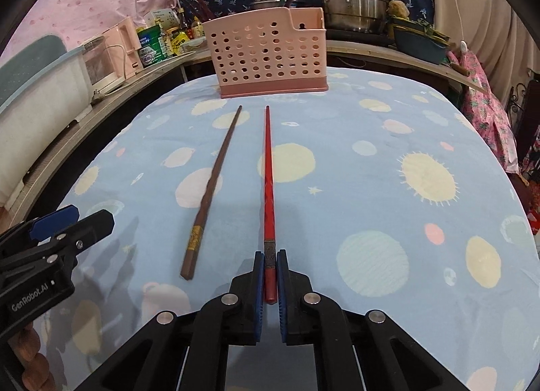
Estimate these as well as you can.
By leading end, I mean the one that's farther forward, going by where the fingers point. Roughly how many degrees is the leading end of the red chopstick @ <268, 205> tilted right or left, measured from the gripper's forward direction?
left by 1°
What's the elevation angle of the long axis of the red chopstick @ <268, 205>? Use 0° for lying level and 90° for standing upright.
1°
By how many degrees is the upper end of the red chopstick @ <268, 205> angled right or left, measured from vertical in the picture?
left by 1°
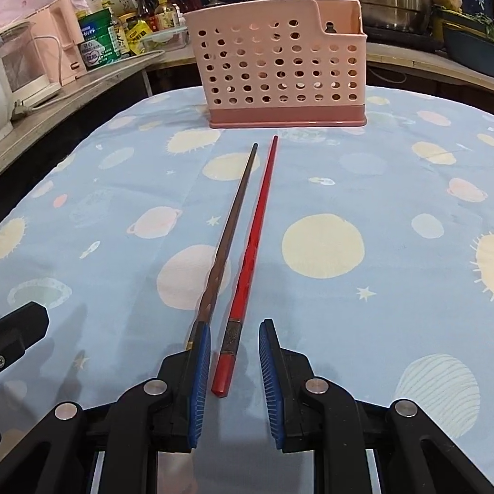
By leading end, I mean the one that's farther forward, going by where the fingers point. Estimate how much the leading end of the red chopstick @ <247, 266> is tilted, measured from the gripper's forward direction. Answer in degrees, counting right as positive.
14
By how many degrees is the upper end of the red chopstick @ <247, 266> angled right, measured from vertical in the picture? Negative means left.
13
